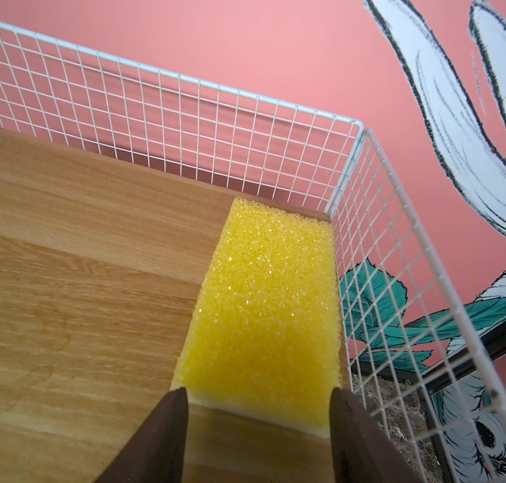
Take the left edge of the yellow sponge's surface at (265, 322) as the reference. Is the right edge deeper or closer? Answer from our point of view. deeper
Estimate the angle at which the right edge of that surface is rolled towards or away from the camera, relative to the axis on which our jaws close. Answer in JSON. {"direction": "away", "degrees": 10}
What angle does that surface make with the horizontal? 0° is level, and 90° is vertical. 1°
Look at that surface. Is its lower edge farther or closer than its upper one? closer
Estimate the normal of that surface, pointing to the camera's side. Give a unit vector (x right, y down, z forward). (0.17, -0.70, -0.69)
